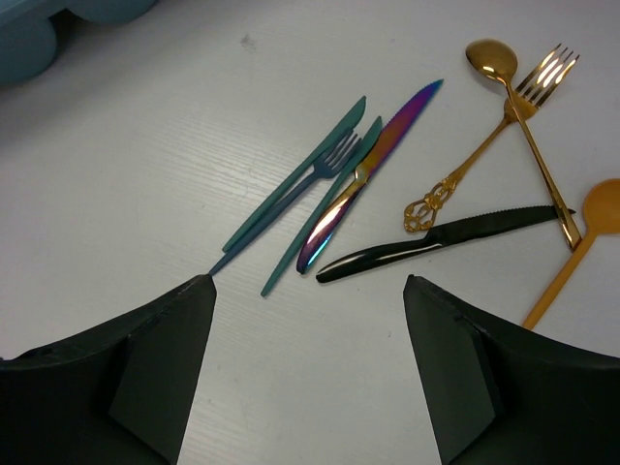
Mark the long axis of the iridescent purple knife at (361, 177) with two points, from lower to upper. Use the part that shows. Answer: (295, 269) and (436, 75)
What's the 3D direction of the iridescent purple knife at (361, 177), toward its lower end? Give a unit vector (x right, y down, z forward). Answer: [-0.59, 0.80, -0.14]
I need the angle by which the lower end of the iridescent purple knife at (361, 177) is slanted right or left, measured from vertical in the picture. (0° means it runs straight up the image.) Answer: 36° left
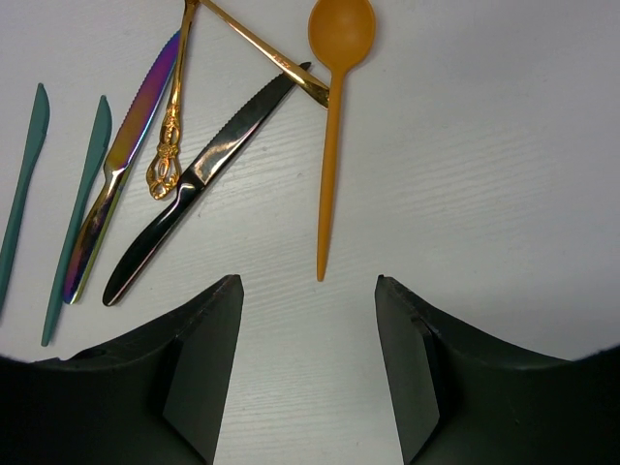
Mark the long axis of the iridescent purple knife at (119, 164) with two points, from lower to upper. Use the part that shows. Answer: (63, 302) and (176, 30)
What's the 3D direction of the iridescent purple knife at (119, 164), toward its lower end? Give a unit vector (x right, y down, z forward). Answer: [-0.43, 0.90, 0.09]
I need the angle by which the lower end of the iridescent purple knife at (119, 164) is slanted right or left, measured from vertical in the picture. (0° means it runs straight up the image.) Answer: 23° left
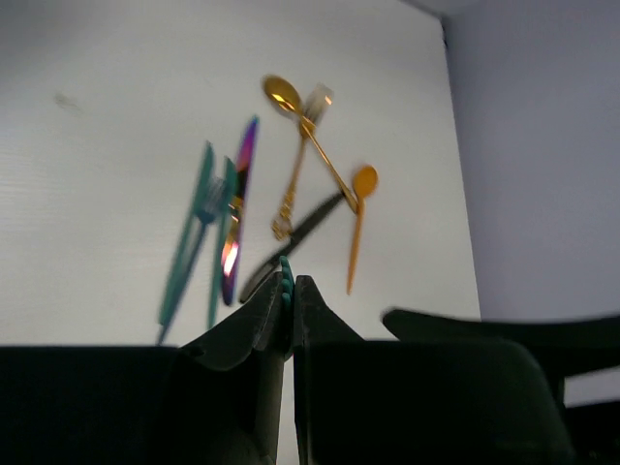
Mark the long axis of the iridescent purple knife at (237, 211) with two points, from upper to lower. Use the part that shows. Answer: (252, 115) and (223, 305)
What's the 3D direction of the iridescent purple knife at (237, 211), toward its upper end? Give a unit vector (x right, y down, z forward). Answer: [0.10, -0.97, 0.23]
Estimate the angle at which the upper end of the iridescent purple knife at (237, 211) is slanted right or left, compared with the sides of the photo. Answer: 8° right
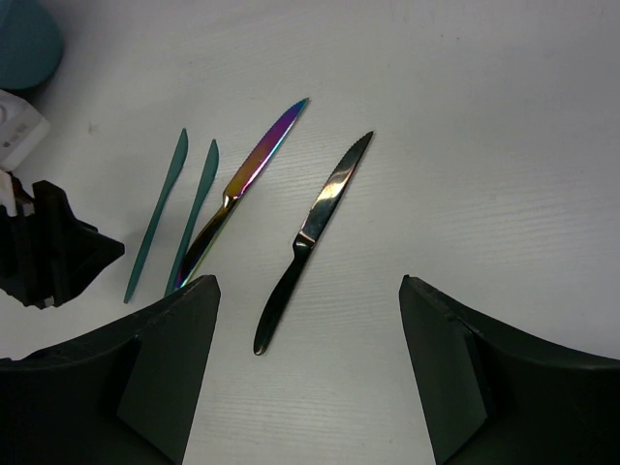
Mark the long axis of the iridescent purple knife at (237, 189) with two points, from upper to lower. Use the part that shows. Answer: (302, 94) and (173, 286)
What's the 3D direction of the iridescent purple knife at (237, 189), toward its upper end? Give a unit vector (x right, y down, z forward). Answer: [0.58, -0.80, -0.15]
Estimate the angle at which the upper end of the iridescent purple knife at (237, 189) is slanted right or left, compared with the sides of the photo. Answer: 34° right
